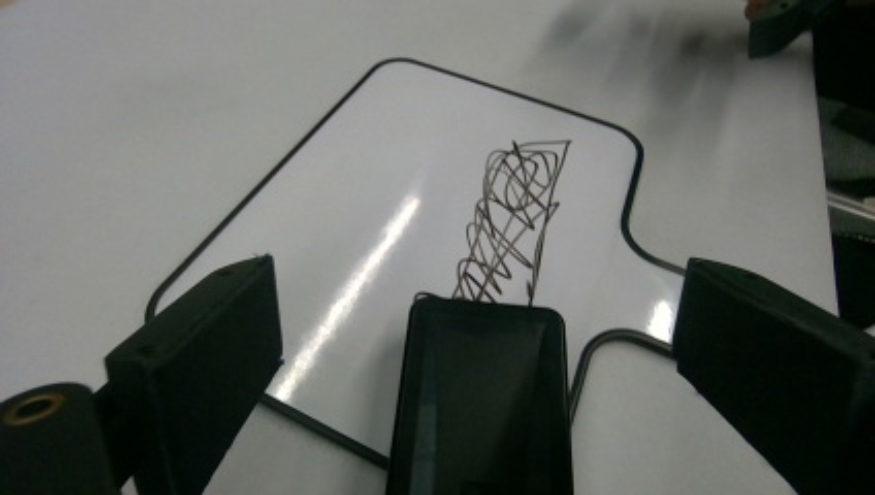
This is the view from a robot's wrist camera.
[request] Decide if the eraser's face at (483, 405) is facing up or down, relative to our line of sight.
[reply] Up
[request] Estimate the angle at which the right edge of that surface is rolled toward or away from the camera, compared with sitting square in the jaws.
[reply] 3° away from the camera
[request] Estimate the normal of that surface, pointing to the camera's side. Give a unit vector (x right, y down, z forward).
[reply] x=0.05, y=-0.53, z=-0.85
